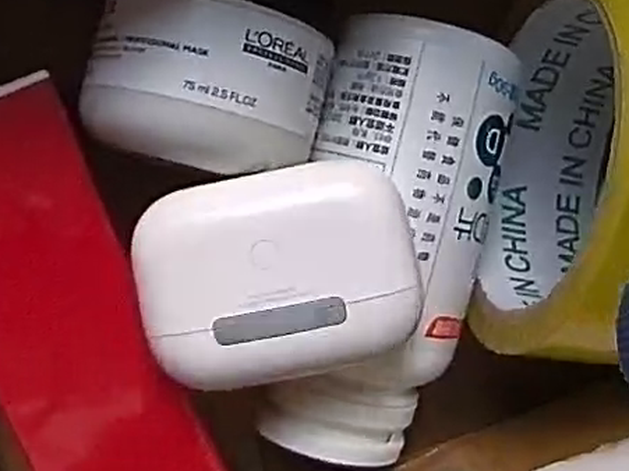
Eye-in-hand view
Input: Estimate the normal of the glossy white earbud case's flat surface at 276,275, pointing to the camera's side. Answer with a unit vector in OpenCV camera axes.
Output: [0.11, 0.08, -0.99]
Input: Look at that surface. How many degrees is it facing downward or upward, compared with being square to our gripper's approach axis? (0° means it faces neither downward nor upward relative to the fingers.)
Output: Up by 24 degrees.
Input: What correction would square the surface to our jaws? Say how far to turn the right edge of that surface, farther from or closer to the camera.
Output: Turn it closer to the camera by 2 degrees.
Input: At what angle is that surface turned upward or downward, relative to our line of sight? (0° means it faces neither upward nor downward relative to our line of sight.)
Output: Down by 7 degrees.
